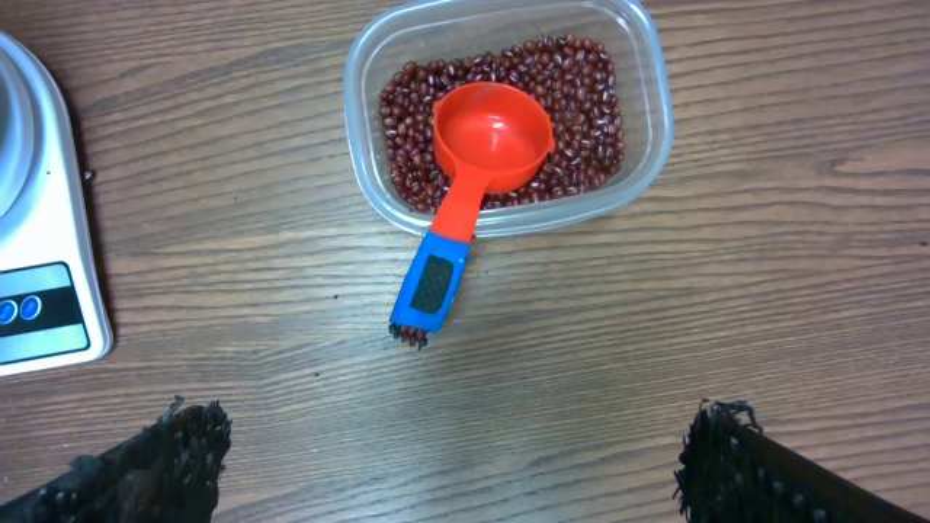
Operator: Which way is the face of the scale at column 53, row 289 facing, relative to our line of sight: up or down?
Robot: down
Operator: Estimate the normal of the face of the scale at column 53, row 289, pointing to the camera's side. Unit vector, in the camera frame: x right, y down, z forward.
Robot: (0.04, 0.11, -0.99)
